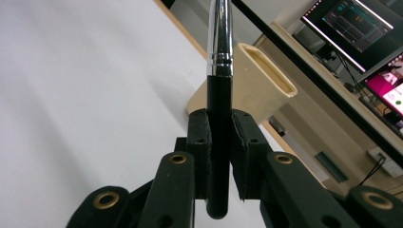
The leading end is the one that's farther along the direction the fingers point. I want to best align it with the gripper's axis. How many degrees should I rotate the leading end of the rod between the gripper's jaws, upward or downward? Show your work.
Ends: upper [221, 0]; lower [218, 219]
Axis, lower to upper (right, down, forward): (0.01, -1.00, -0.04)
Fingers: (-0.01, -0.31, 0.95)
Result: Turn it down by 74°
